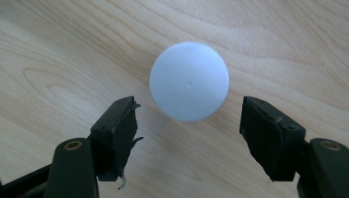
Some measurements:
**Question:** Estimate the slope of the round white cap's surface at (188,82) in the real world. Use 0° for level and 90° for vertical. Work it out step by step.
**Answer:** Normal (right, down, forward): [0.01, 0.25, -0.97]
Up: [0.01, 0.25, -0.97]
Result: 0 degrees

